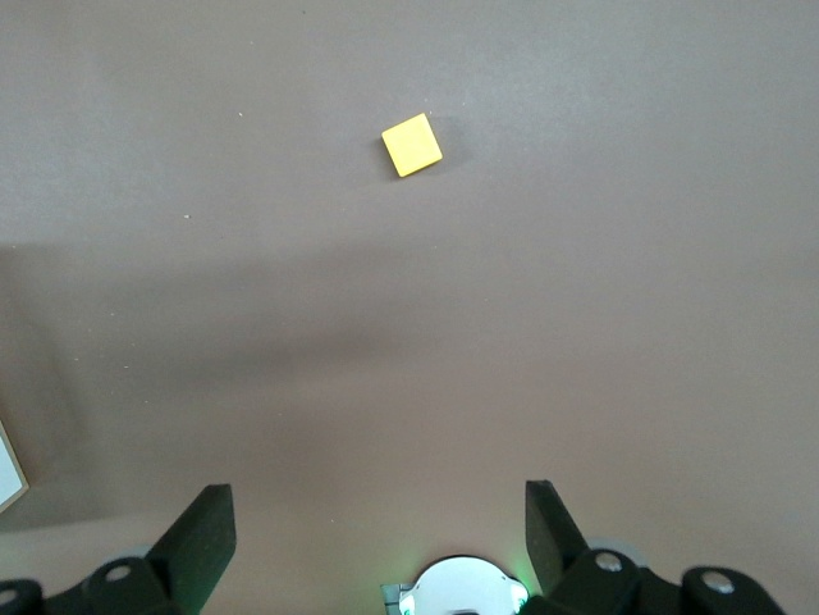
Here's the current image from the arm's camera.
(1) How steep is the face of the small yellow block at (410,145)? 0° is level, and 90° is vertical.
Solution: 6°
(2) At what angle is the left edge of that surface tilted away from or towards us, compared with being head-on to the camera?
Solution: away from us by 6°
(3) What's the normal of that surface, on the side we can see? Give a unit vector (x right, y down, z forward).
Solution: [-0.11, 0.33, -0.94]
